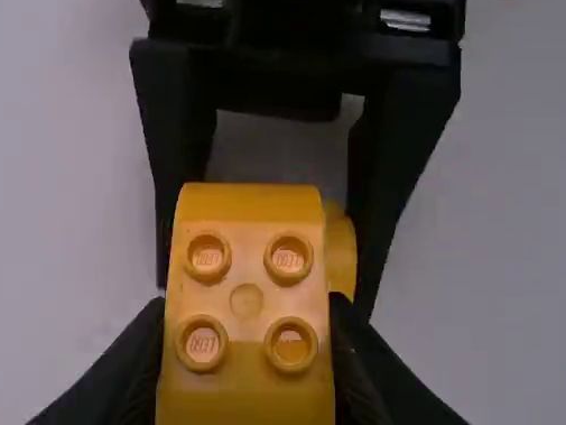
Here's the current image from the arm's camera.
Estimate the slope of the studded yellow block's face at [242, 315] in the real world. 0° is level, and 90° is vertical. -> 8°
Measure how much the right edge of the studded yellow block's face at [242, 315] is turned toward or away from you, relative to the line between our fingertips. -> away by 1°
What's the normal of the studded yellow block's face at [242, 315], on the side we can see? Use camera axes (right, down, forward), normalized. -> [0.08, -0.32, -0.94]
